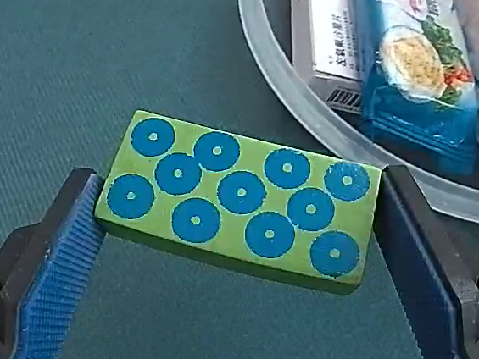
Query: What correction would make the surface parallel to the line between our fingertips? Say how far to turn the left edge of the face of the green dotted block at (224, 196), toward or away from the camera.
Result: Turn it 1 degree toward the camera
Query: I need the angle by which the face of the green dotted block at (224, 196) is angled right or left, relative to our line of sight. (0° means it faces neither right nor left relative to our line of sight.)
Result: 2 degrees left
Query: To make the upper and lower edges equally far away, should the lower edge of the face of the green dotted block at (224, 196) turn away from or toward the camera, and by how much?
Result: Turn it 22 degrees away from the camera
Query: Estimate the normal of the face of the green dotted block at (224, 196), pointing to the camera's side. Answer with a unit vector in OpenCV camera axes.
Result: [-0.01, -0.40, -0.91]
